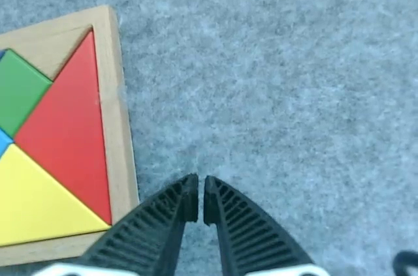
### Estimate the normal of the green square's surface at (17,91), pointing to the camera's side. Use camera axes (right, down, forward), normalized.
x=-0.19, y=-0.10, z=-0.98

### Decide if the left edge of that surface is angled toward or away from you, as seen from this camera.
Away

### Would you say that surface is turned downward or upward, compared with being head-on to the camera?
Up

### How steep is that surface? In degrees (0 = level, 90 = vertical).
1 degree

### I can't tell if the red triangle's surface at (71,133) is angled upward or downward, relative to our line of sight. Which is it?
Up

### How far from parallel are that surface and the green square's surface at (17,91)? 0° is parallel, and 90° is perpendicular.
1 degree

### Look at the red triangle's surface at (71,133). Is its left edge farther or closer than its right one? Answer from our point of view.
Farther

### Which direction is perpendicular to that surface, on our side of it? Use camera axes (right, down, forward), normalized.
x=-0.18, y=-0.10, z=-0.98

